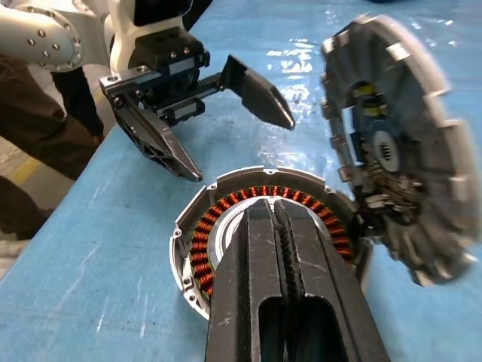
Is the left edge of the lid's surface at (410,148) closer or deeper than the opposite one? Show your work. Normal (right, down, forward): (-0.95, 0.30, 0.02)
Result: Deeper
